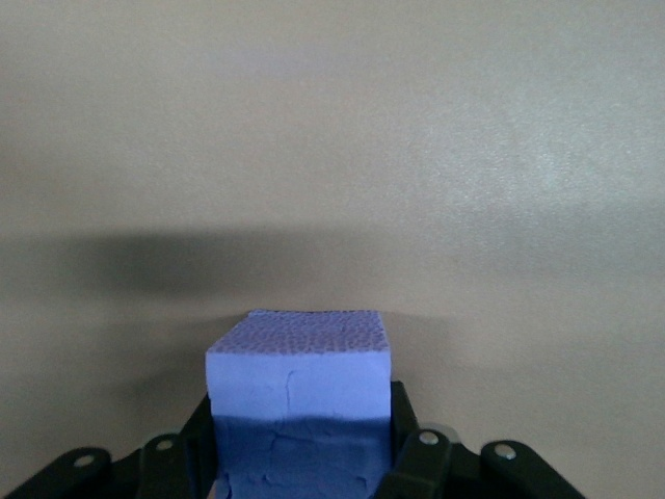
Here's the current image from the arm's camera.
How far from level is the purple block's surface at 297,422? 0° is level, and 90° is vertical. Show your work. Normal (right, down, forward): [-0.04, 0.07, -1.00]
Up: [-0.07, 0.09, -0.99]
Result: 2°.
